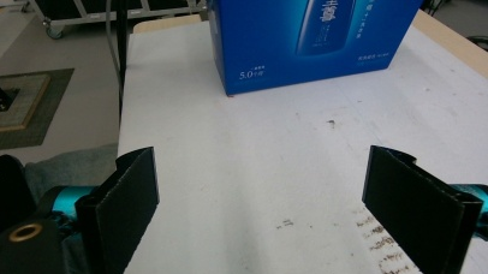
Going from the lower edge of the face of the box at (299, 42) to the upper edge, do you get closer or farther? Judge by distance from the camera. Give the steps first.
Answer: Normal (right, down, forward): [0.23, 0.74, -0.63]
Result: closer
